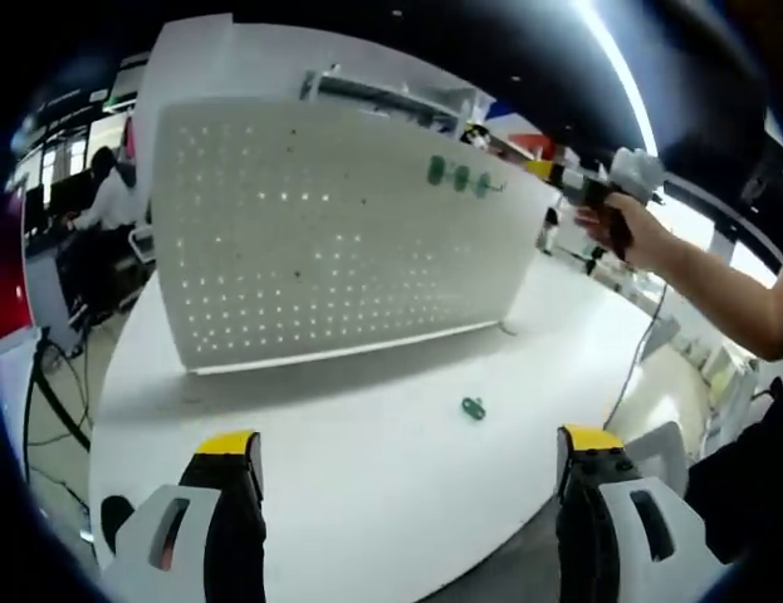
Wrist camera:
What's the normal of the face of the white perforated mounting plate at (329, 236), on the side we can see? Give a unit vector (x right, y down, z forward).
[0.47, 0.50, -0.73]
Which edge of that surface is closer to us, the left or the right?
Left
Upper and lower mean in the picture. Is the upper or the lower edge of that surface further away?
Lower
